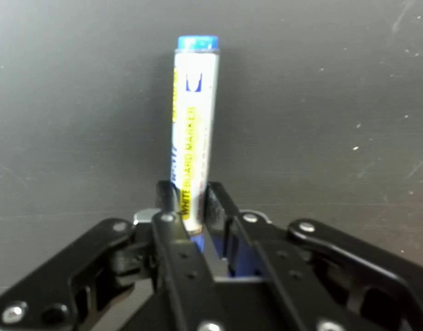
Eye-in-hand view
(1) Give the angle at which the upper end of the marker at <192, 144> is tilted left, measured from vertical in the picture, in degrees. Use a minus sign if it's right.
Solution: -1
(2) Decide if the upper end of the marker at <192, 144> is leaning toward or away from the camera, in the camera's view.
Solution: Toward the camera
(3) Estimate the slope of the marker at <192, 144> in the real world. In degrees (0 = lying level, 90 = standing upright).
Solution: 3°
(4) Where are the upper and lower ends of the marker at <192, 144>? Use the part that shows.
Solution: <194, 35> and <189, 249>
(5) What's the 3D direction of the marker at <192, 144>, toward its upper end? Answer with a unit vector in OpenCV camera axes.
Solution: [0.04, -0.93, -0.36]
